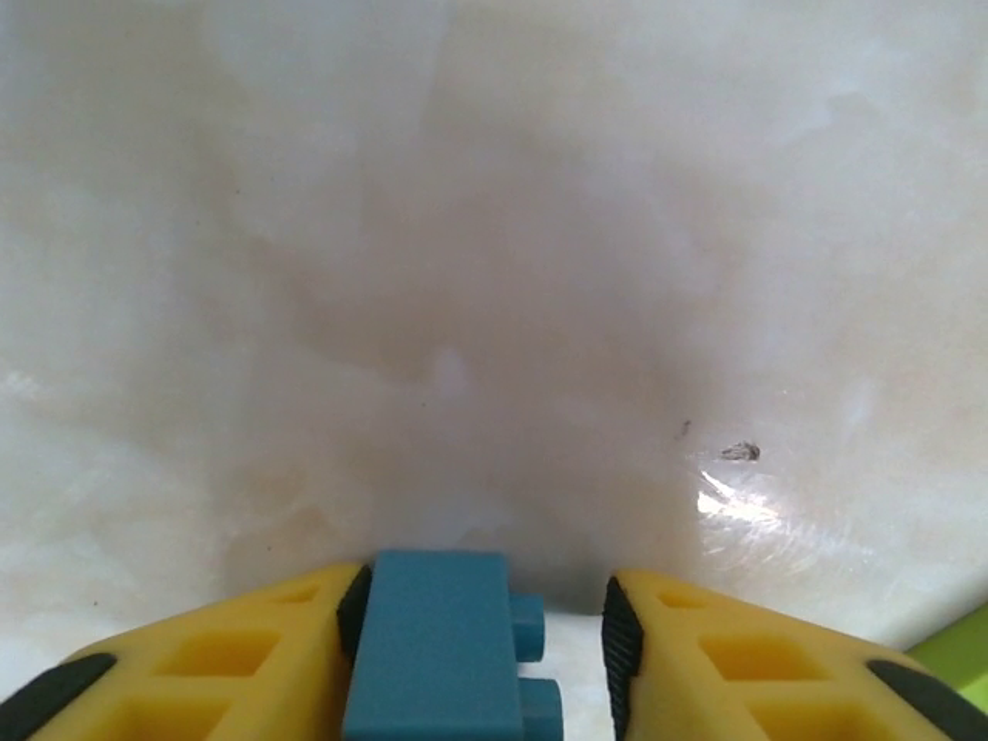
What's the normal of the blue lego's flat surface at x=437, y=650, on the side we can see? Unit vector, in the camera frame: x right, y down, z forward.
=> (0.02, -0.94, -0.35)
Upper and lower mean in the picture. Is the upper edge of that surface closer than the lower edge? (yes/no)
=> No
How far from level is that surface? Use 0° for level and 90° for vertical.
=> 88°
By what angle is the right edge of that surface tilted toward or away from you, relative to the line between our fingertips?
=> 1° away
